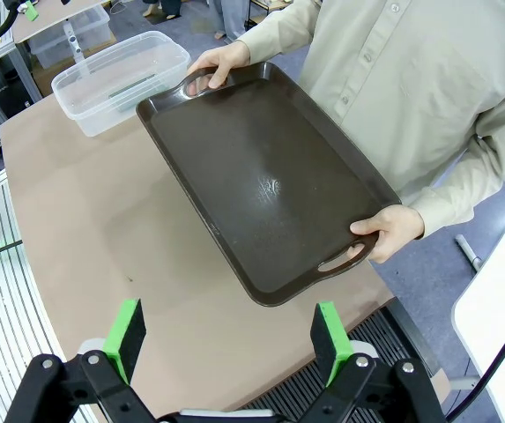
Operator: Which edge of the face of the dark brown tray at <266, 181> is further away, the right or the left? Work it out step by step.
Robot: Normal (right, down, forward): x=0.14, y=-0.47, z=-0.87
Result: Right
